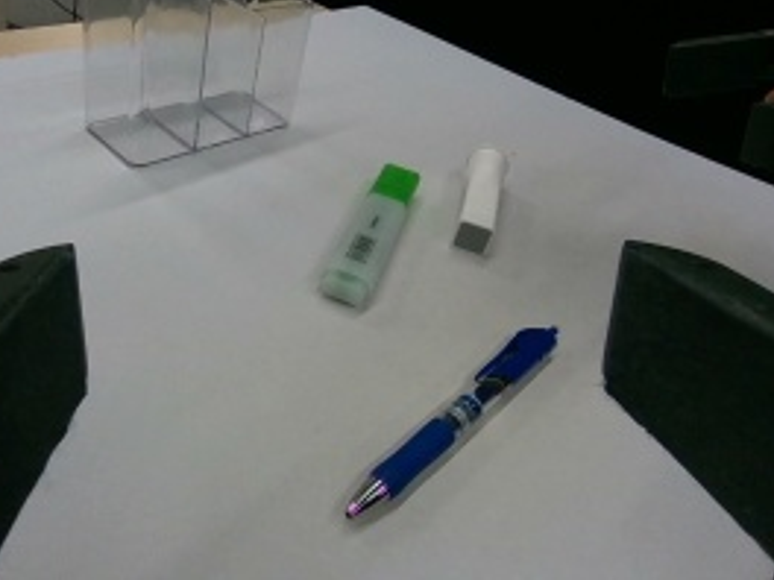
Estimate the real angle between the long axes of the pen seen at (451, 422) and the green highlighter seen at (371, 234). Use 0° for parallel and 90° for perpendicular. 24°
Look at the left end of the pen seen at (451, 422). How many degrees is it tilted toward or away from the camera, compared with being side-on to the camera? 44° toward the camera
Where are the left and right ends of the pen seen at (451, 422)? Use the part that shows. (348, 518) and (552, 326)
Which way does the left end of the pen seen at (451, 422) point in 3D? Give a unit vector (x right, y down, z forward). [-0.60, 0.38, -0.70]
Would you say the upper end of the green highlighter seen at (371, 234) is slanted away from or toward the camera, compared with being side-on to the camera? away from the camera
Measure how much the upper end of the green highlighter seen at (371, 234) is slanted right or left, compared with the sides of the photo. 27° right
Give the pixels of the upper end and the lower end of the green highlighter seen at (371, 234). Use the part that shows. (406, 167) and (337, 301)
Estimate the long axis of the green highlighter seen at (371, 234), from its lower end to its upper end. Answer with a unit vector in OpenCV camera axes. [0.25, -0.59, 0.76]
